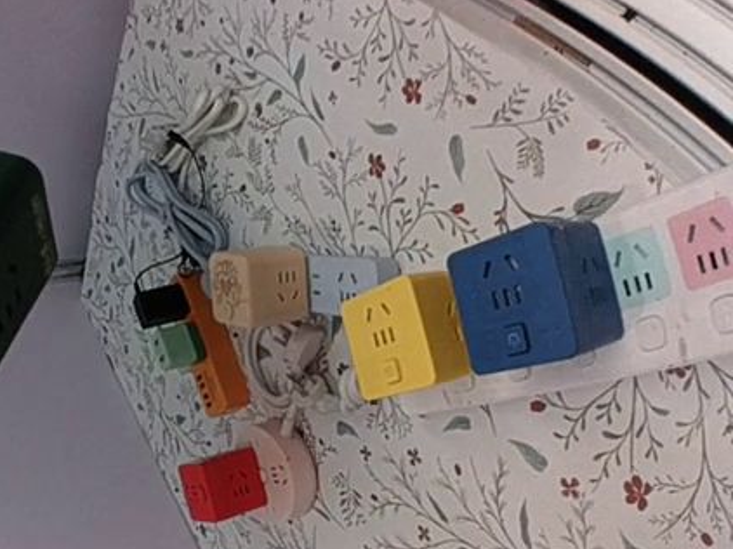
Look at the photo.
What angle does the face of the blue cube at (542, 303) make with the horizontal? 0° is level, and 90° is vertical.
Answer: 3 degrees
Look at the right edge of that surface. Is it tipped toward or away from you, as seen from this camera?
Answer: toward
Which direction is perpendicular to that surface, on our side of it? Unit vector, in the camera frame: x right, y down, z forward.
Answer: [-0.69, 0.06, -0.72]
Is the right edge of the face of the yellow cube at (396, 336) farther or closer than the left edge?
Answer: closer
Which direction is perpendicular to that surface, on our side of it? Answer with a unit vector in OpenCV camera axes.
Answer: [-0.71, 0.07, -0.70]
